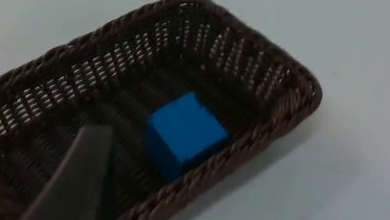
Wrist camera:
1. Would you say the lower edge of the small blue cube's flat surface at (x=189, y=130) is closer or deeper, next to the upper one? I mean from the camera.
Closer
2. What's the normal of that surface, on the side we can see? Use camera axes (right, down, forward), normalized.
x=0.09, y=-0.59, z=-0.80
